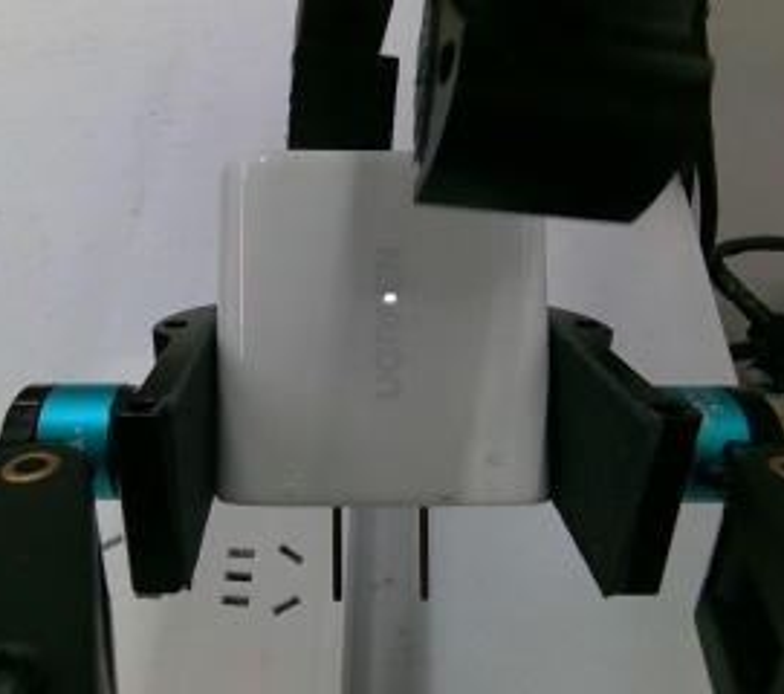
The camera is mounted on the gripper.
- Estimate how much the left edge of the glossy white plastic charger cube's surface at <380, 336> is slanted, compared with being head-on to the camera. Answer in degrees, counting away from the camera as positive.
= -7
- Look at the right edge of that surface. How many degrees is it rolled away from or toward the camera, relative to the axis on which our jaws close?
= 1° away.
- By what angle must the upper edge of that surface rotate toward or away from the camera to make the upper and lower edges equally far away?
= Turn it 3° toward the camera.
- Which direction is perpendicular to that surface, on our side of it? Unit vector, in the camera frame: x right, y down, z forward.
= (0.13, -0.04, -0.99)
